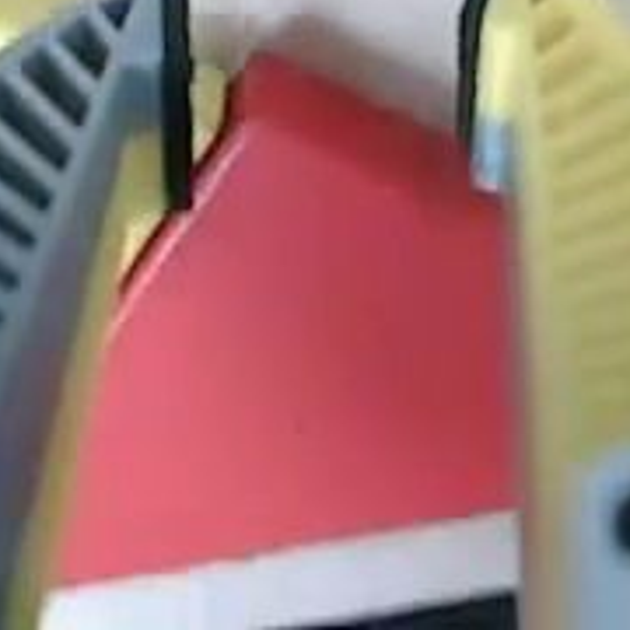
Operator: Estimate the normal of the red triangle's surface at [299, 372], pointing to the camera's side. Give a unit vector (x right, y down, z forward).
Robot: (0.00, 0.69, -0.72)
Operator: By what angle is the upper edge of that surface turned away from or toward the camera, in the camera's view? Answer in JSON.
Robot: {"direction": "toward", "degrees": 46}
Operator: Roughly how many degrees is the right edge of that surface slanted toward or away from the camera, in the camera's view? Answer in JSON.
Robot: {"direction": "none", "degrees": 0}
